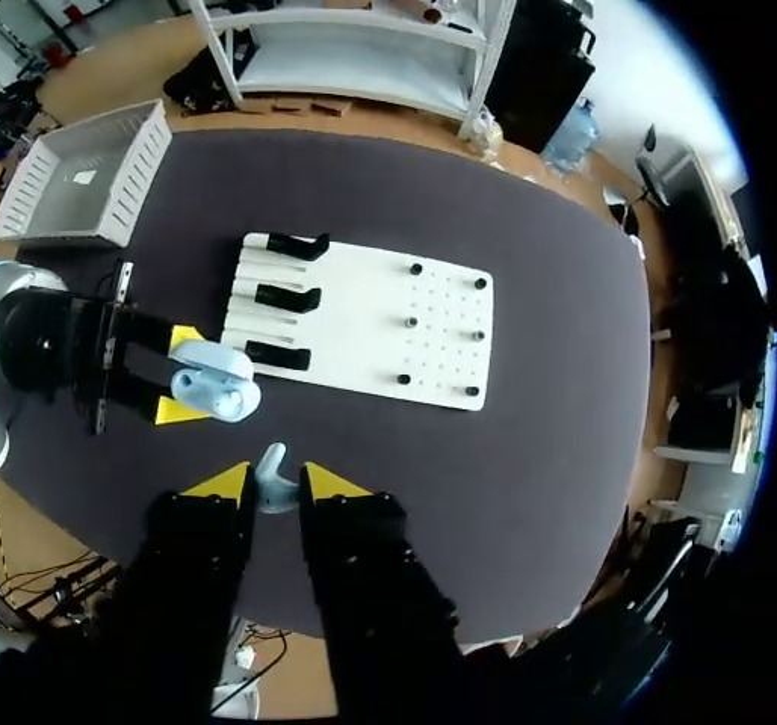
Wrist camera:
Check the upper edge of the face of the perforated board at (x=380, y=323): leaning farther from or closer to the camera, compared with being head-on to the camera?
farther from the camera
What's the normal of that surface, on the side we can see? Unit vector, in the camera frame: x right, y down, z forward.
(0.18, -0.08, -0.98)
